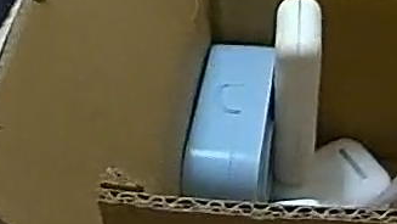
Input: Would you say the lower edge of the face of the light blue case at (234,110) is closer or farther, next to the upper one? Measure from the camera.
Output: Closer
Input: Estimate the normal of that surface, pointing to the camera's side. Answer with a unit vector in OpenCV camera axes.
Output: [0.06, -0.68, -0.73]
